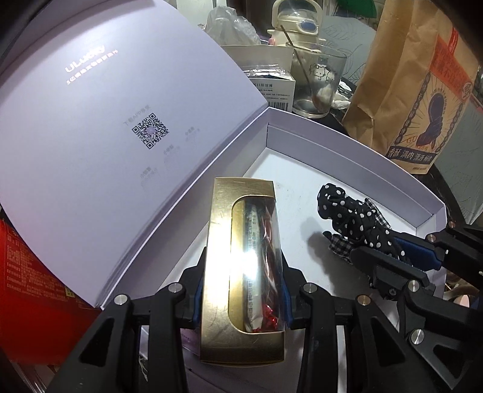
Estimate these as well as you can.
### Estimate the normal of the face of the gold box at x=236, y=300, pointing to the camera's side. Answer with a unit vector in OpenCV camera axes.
(0.09, -0.60, -0.79)

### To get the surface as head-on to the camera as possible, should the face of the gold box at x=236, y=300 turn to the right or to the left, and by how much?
turn it 4 degrees to the left

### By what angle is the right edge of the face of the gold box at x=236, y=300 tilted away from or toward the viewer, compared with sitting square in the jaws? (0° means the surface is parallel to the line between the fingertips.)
4 degrees away from the viewer

